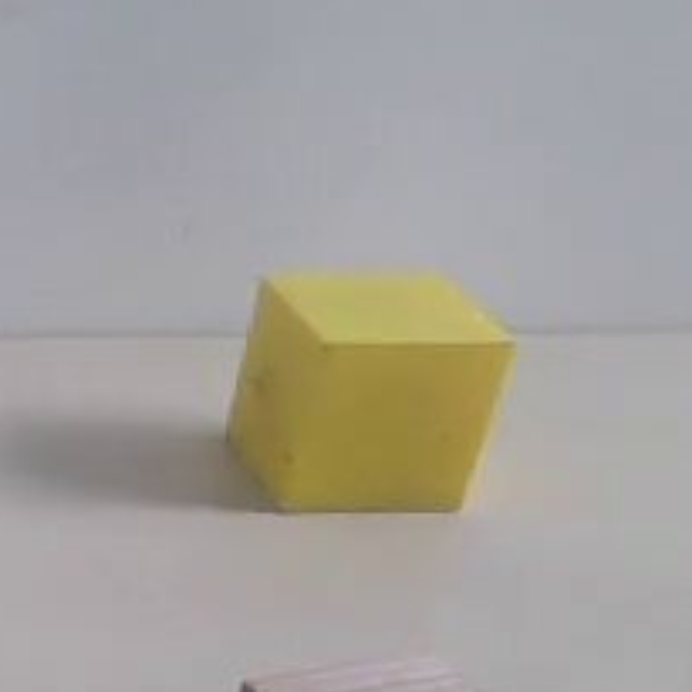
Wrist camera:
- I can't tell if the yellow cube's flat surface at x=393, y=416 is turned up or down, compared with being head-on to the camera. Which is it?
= down
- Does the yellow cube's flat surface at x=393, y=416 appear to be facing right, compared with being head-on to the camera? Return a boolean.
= true
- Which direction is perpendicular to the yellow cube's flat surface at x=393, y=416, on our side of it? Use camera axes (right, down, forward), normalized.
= [0.33, 0.47, -0.82]
